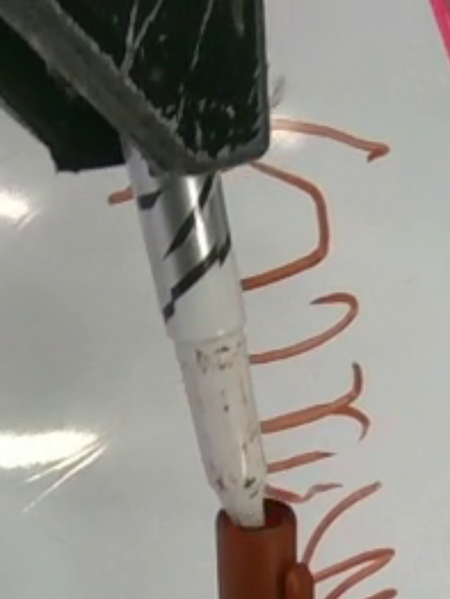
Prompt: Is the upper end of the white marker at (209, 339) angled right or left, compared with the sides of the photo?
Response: Left

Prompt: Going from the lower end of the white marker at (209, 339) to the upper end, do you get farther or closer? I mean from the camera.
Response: Closer

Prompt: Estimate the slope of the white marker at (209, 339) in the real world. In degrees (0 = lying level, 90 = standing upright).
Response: 10 deg

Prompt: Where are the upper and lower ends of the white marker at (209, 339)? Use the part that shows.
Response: (170, 134) and (245, 529)

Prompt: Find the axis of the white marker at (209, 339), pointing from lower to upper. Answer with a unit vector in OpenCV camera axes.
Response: (-0.16, -0.93, -0.33)

